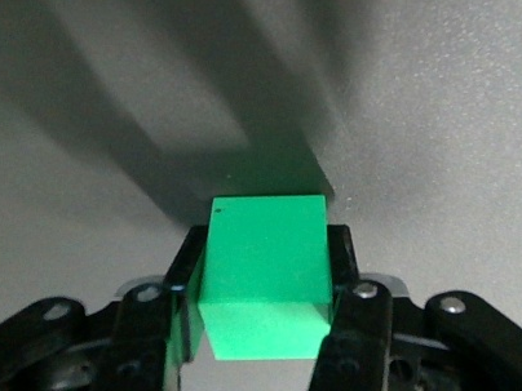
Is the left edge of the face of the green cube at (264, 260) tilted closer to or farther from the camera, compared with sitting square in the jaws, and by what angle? 0°.
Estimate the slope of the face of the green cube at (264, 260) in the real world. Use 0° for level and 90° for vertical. 87°.
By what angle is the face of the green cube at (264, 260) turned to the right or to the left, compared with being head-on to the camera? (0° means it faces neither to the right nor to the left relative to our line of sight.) Left by 5°.
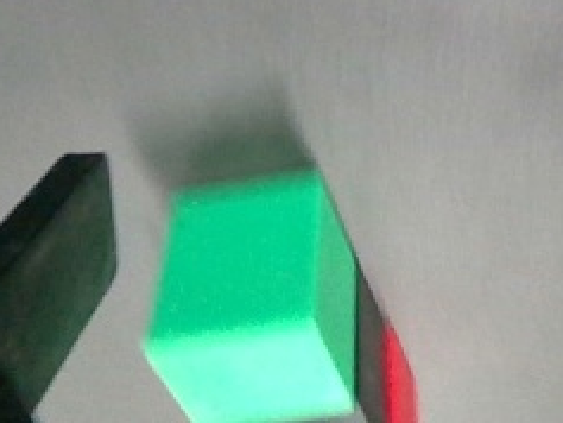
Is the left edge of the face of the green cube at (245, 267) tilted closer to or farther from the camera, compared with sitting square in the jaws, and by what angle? Farther by 6°.
